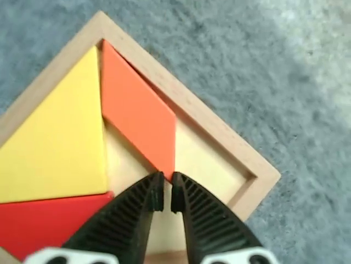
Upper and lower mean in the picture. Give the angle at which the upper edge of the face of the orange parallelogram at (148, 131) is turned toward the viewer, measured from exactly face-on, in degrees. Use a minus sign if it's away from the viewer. 3
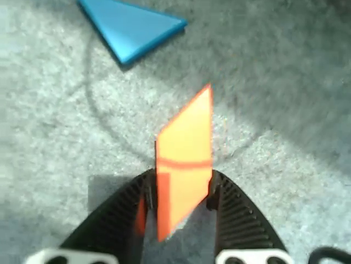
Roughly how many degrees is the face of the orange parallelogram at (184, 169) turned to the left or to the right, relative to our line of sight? Right by 3°.
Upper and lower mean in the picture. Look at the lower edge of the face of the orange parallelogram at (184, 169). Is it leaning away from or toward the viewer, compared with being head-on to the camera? Away.
